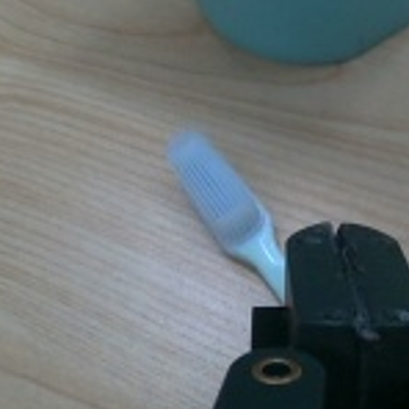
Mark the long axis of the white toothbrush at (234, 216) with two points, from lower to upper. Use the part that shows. (290, 294) and (176, 136)
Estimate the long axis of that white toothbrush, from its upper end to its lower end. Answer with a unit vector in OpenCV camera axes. (0.49, 0.70, -0.52)
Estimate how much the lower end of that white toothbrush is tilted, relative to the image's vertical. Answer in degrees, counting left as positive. -36
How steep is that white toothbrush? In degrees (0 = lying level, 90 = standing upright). 3 degrees
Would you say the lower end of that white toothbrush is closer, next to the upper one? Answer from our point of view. yep
